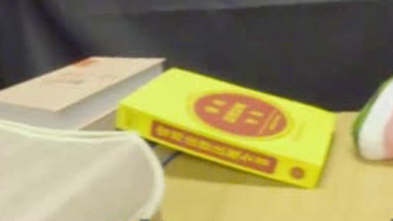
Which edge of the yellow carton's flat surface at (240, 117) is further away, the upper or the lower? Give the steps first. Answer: Normal (right, down, forward): (0.14, -0.86, -0.50)
Result: Upper.
